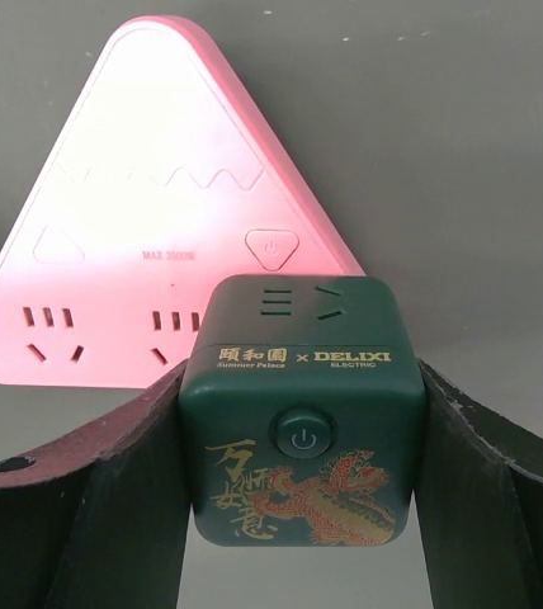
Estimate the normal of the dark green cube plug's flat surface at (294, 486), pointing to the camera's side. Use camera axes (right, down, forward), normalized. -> x=-0.03, y=0.43, z=-0.90
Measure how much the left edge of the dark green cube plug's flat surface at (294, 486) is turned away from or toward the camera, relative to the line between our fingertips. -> 2° toward
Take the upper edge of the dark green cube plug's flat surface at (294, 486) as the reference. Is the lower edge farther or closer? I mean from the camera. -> farther
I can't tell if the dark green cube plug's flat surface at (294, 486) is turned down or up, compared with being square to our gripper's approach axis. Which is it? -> up
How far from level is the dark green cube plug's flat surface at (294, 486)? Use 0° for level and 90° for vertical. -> 7°
